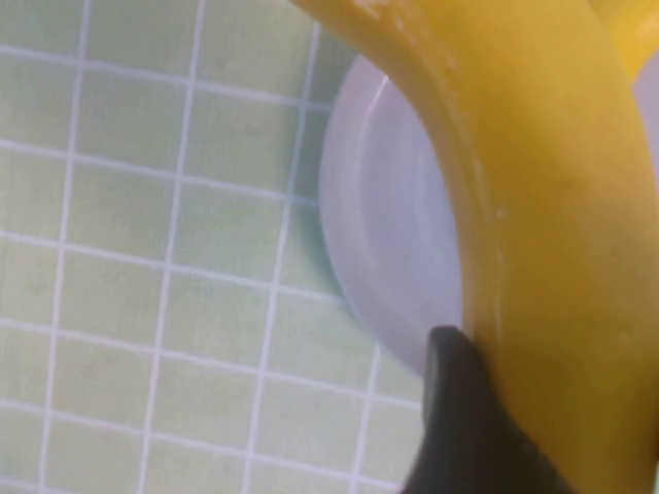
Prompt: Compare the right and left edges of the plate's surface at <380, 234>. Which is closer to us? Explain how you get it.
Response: Normal (right, down, forward): (0.33, 0.04, -0.94)
Result: left

